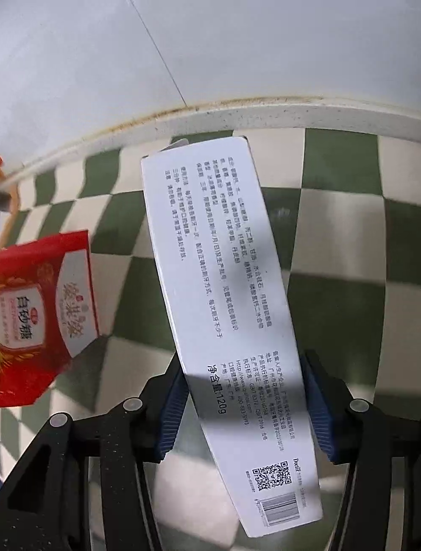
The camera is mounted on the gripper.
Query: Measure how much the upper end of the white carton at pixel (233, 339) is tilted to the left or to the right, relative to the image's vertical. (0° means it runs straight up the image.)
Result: 14 deg left
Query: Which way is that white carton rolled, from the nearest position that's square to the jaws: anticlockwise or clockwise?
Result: Anticlockwise
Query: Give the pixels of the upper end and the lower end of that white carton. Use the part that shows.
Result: (191, 143) and (285, 529)
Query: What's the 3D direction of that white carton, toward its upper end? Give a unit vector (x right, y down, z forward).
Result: x=-0.22, y=-0.97, z=0.03
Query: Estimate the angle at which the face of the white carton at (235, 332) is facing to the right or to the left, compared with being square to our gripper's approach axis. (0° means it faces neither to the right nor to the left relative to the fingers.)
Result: 5 deg right
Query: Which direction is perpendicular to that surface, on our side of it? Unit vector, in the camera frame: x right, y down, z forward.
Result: x=-0.04, y=-0.02, z=-1.00
